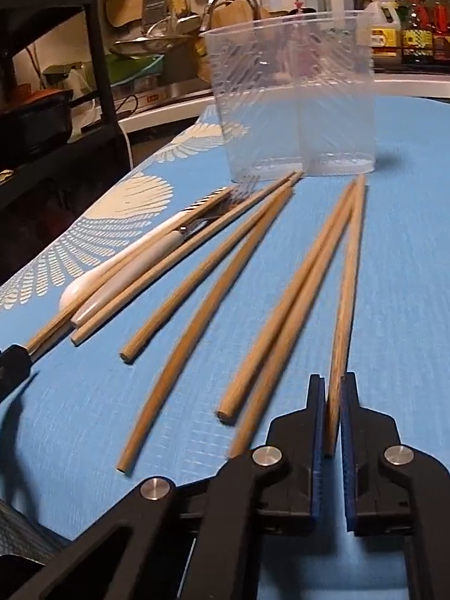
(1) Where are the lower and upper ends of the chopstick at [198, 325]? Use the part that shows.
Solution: [120, 471] and [291, 185]
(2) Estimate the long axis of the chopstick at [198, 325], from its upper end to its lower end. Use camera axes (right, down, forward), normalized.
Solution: (-0.37, 0.62, -0.69)
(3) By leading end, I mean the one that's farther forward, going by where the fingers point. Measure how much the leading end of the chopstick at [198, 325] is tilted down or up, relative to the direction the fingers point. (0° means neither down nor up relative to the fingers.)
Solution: up by 24°
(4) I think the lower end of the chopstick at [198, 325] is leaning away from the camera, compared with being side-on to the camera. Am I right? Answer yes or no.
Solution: no
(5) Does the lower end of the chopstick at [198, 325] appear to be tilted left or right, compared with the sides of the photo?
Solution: left
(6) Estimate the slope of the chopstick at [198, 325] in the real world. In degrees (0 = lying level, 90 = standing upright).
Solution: 1°
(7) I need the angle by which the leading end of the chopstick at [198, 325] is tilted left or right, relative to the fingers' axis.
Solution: right by 10°
